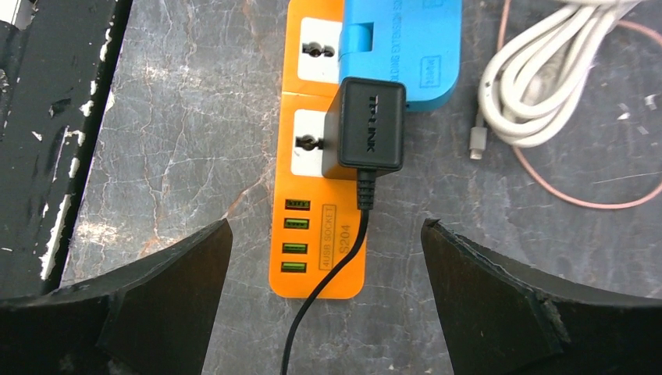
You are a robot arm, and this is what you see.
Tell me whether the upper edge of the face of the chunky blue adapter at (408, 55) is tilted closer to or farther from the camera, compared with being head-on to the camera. Farther.
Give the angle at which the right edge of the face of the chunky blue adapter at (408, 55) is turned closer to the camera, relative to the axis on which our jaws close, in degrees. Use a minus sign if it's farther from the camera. 17
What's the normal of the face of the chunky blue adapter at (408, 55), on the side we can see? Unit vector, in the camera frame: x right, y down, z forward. (-0.29, -0.10, -0.95)
